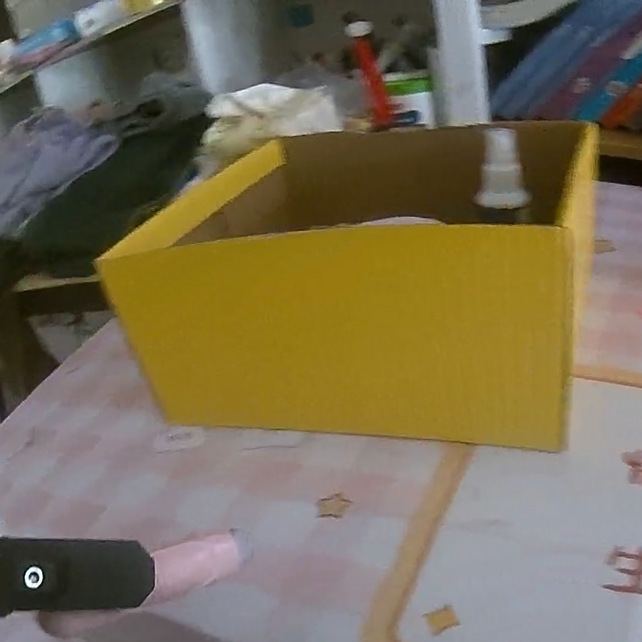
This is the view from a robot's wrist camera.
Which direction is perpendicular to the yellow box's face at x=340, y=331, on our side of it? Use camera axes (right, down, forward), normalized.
x=-0.37, y=0.53, z=-0.77
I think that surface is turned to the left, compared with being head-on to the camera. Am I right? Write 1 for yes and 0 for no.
1
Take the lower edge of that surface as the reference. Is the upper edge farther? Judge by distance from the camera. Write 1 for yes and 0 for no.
0
